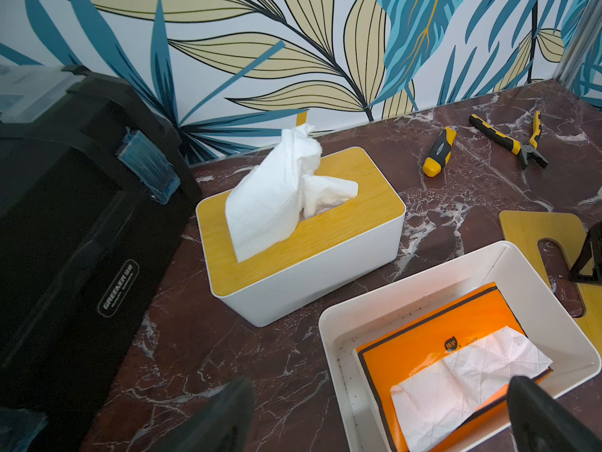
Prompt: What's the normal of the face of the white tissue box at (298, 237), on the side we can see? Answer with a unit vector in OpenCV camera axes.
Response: (-0.21, -0.60, -0.77)

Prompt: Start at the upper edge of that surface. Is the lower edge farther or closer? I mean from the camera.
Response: Closer

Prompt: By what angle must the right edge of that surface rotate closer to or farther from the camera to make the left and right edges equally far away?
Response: Turn it 15° farther from the camera

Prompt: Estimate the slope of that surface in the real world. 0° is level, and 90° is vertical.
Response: 1°

